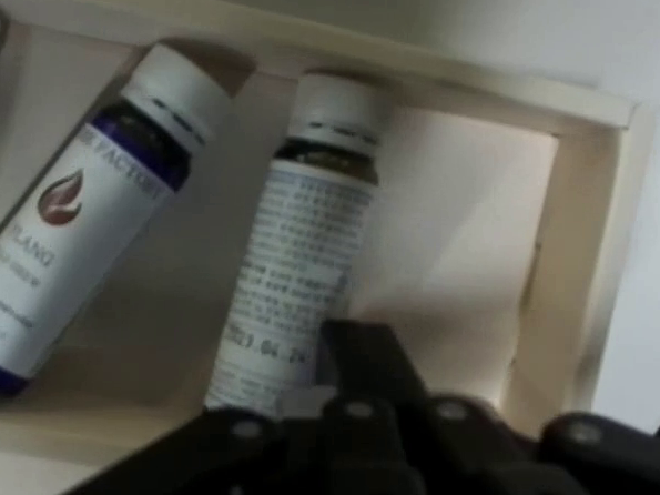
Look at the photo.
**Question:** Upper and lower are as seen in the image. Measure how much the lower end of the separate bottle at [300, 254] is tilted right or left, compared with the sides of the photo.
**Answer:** Left by 18 degrees

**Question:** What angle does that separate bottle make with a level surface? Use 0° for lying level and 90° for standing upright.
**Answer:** 1 degree

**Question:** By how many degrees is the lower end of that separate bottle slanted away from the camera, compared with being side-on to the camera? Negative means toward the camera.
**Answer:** 1

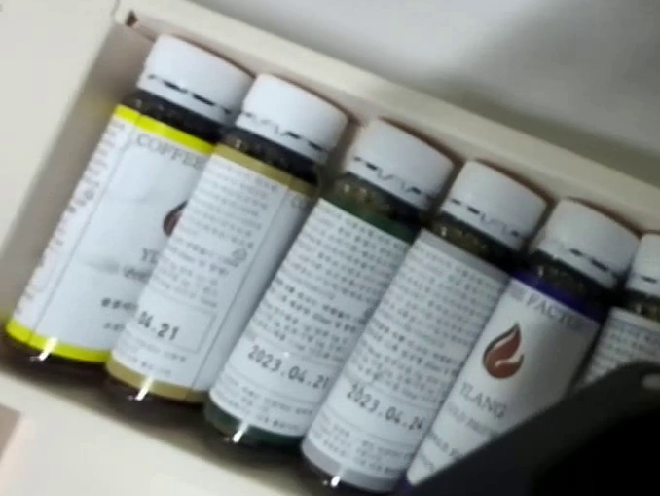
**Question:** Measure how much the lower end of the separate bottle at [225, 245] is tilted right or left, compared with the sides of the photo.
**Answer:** Left by 26 degrees

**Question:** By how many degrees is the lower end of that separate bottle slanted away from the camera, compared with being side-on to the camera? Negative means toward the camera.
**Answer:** 6

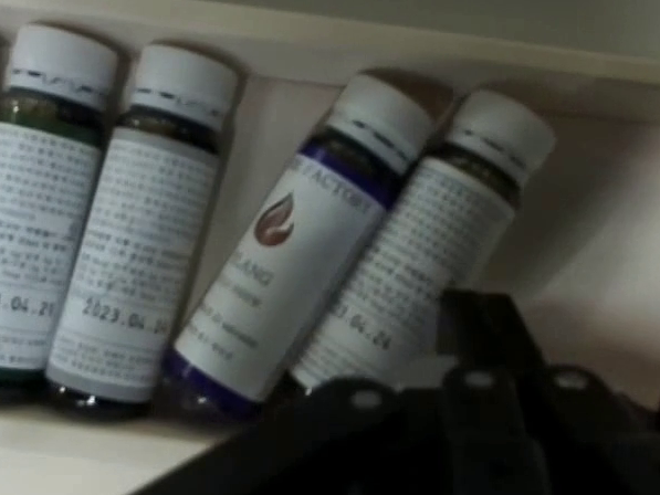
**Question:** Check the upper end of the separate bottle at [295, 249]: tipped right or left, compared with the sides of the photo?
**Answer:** Right

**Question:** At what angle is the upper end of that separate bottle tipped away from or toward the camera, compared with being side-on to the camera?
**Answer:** Away from the camera by 1 degree

